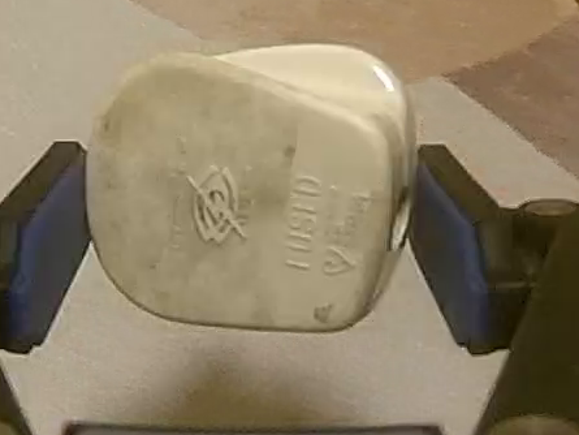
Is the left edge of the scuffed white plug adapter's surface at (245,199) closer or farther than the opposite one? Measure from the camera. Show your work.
Normal (right, down, forward): (-0.12, 0.35, -0.93)
Result: Farther
